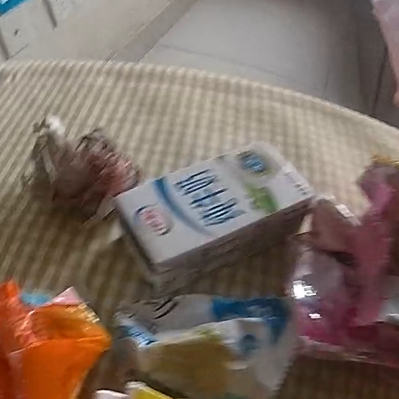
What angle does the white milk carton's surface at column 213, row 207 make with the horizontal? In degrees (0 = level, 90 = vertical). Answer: 1°
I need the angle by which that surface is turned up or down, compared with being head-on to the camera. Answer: up by 40°
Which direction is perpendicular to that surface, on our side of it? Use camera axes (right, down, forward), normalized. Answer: (0.07, -0.65, -0.76)
